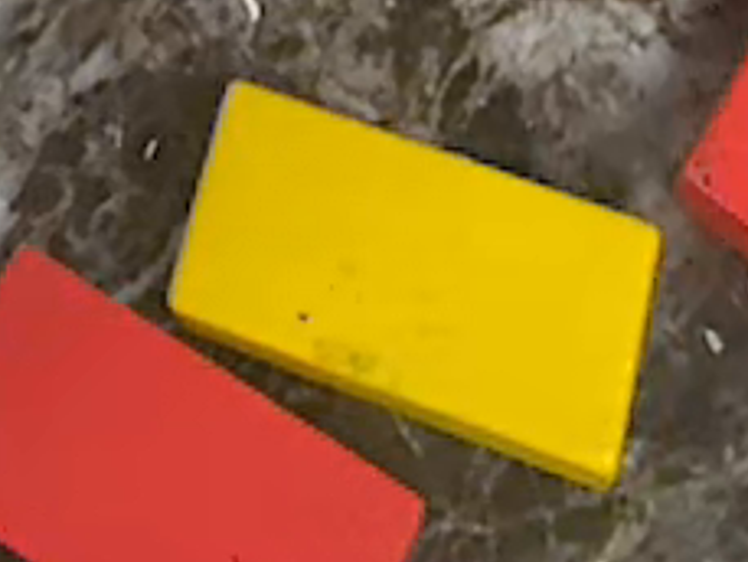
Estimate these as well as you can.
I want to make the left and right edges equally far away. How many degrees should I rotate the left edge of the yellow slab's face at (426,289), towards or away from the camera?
0 deg

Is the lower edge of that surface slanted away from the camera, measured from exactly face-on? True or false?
false

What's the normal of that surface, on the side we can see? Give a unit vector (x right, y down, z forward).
[-0.02, -0.19, -0.98]

